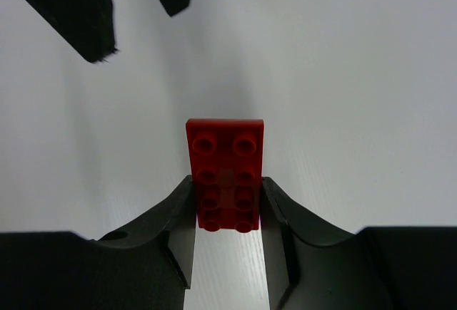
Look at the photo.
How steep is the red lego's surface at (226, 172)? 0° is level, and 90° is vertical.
34°
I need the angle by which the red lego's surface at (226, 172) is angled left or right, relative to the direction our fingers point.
2° left
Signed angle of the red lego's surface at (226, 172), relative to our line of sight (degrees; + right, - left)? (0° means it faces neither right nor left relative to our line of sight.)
-3
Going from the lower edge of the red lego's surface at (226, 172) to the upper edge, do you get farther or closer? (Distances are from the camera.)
closer
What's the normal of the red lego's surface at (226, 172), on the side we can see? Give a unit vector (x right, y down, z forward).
x=-0.04, y=0.57, z=-0.82
